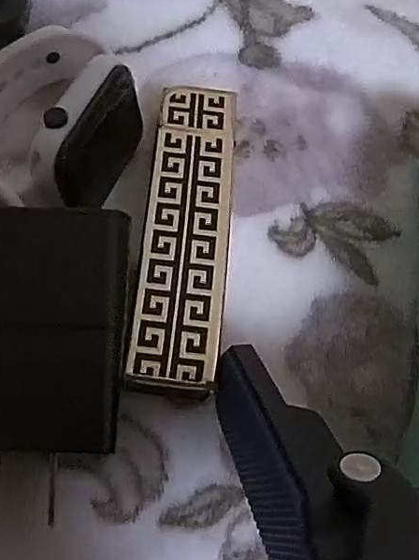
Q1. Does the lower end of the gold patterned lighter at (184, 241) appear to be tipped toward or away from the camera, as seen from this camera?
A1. toward

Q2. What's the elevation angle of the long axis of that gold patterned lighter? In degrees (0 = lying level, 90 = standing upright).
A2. 0 degrees

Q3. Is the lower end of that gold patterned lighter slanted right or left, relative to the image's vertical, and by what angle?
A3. 7 degrees left

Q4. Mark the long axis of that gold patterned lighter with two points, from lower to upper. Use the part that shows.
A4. (162, 394) and (201, 87)

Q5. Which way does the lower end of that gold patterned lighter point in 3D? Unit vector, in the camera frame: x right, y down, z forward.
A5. [-0.10, 0.93, -0.36]

